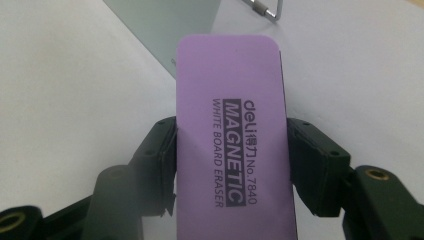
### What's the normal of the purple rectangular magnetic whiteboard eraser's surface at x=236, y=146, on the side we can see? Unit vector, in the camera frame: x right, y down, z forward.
x=0.03, y=-0.17, z=-0.99

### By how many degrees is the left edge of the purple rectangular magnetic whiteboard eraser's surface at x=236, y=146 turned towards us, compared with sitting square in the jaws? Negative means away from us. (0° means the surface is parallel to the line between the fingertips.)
1

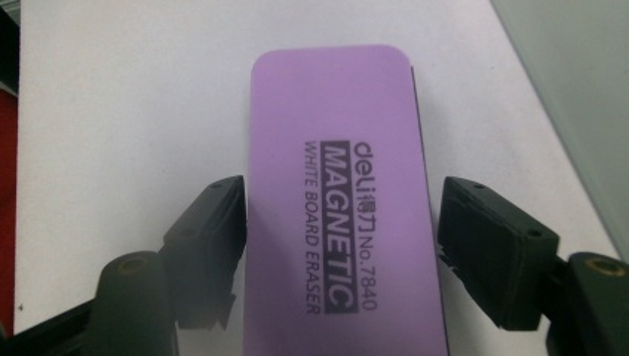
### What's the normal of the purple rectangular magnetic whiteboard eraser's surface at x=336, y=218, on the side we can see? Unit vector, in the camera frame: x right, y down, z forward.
x=-0.05, y=-0.28, z=-0.96

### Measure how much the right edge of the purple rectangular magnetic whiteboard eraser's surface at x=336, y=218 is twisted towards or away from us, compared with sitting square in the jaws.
Towards us by 4°

